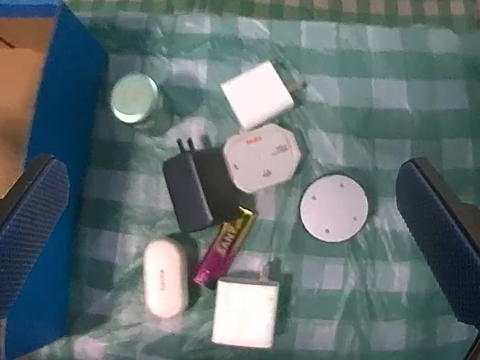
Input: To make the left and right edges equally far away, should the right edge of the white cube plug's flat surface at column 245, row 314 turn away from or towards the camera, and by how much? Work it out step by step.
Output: Normal (right, down, forward): x=-0.11, y=-0.09, z=-0.99
Result: turn it away from the camera by 5°
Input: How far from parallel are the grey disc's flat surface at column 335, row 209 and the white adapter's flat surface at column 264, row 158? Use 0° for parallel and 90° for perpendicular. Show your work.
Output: Normal (right, down, forward): x=-0.05, y=-0.10, z=-0.99
Other normal: x=-0.07, y=-0.09, z=-0.99
Result: 1°
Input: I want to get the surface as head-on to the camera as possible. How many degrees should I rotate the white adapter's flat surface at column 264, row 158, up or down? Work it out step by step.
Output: Normal (right, down, forward): x=-0.07, y=-0.09, z=-0.99
Result: turn it down by 8°
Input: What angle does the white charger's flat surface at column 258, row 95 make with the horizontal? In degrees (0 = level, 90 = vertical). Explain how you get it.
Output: Normal (right, down, forward): x=-0.07, y=-0.08, z=-0.99
Up: x=-0.07, y=-0.09, z=-0.99
Result: 0°
